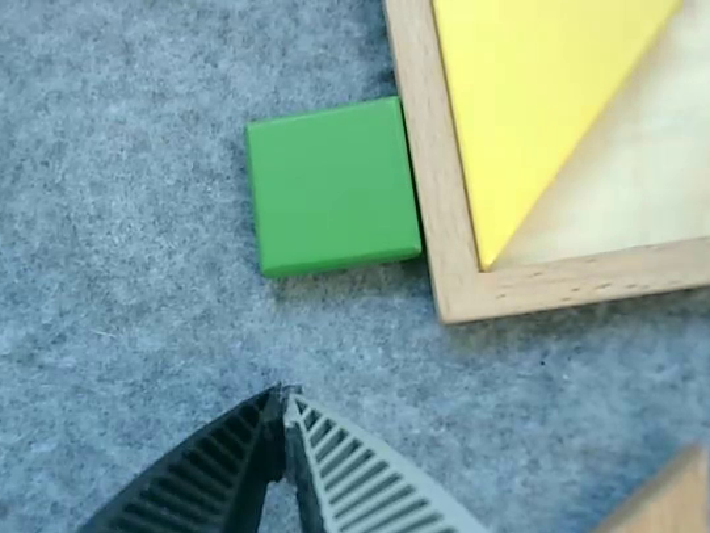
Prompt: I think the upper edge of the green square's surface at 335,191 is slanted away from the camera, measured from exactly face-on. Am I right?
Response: yes

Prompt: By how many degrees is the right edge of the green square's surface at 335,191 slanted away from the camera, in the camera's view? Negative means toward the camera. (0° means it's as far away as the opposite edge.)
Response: -4

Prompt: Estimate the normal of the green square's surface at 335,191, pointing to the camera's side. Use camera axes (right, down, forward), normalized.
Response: x=-0.03, y=-0.17, z=-0.98

